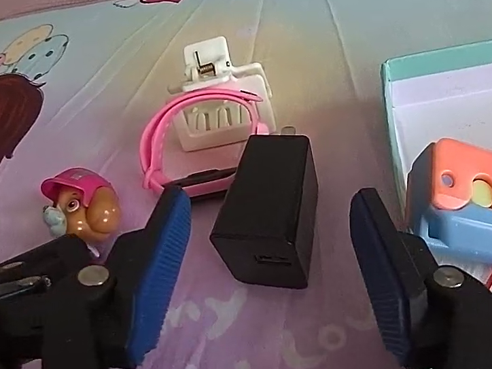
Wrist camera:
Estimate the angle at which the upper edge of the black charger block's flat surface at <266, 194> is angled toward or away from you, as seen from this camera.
37° away from me

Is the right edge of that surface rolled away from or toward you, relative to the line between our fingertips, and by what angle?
11° toward me

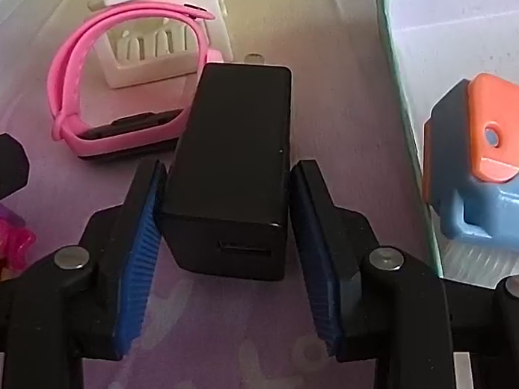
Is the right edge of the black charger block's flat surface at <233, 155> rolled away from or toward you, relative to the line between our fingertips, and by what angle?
5° toward me

